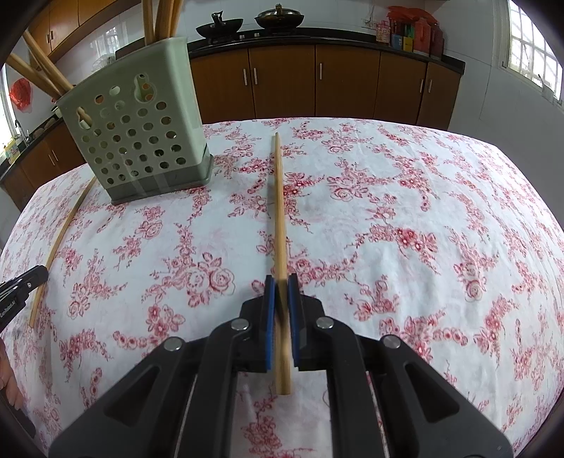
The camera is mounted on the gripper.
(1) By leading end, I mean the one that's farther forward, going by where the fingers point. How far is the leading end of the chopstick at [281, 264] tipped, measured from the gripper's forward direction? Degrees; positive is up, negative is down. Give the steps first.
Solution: Ends: upper [277, 132]; lower [284, 394]
Axis, lower to upper (right, down, forward): [-0.03, -0.77, 0.64]
Fingers: [-0.01, -0.25, 0.97]
Result: 36
